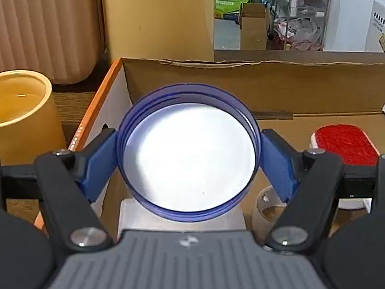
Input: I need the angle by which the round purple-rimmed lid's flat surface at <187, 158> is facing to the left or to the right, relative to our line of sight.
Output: 4 deg left
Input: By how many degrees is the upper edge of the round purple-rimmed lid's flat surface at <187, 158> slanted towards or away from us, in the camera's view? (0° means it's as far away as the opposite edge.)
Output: 23 deg away
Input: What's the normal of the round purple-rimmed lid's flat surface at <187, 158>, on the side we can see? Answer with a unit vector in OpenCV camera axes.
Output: [-0.05, -0.43, -0.90]
